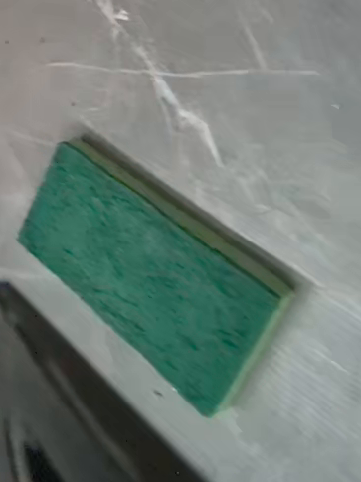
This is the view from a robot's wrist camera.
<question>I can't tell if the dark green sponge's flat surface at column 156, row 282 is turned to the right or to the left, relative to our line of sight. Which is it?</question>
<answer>Left</answer>
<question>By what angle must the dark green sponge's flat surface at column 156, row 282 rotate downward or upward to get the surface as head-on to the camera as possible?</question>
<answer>Turn it up by 12°</answer>
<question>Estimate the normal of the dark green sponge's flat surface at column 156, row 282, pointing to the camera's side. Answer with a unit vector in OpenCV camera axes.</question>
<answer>[-0.43, 0.16, -0.89]</answer>
